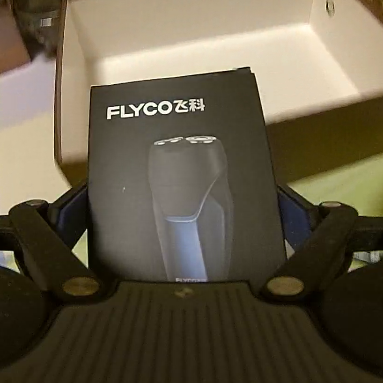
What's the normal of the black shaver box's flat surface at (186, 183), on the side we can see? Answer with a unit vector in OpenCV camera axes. x=-0.03, y=-0.25, z=-0.97
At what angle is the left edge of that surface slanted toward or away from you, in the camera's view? 2 degrees away
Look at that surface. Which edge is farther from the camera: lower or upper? upper
